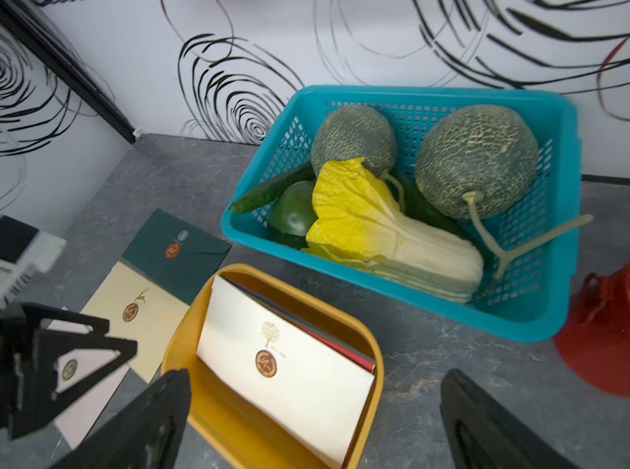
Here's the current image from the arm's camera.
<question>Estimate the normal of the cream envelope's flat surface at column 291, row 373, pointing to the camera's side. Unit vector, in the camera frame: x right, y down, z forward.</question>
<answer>(-0.45, 0.01, -0.89)</answer>
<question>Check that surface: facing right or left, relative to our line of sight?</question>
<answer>left</answer>
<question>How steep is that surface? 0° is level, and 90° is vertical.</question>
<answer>30 deg</answer>
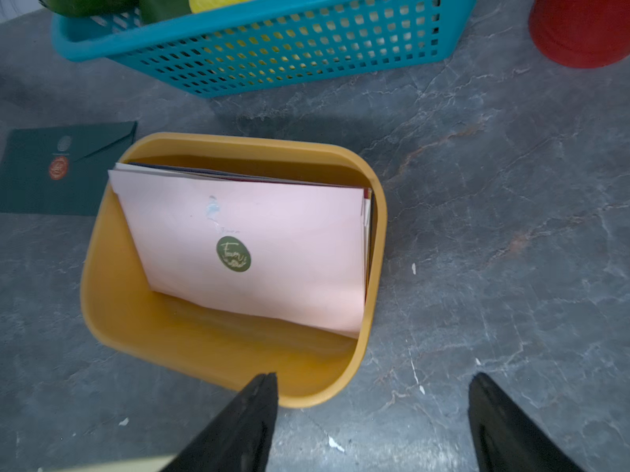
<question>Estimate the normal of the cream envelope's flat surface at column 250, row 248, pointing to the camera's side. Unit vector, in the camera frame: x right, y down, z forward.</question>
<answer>(-0.44, 0.36, -0.82)</answer>
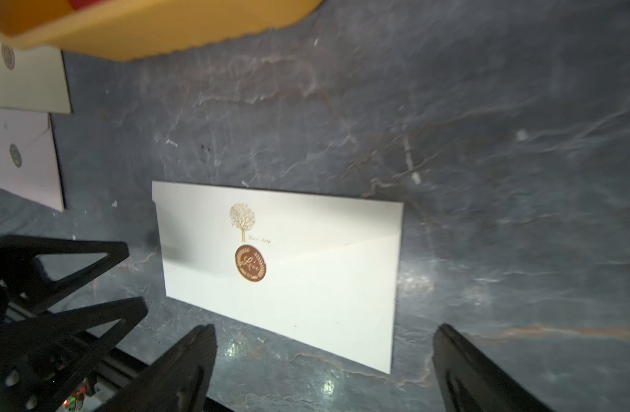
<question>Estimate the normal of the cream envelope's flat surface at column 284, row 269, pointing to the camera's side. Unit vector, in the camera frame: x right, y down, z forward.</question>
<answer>(-0.41, 0.20, -0.89)</answer>
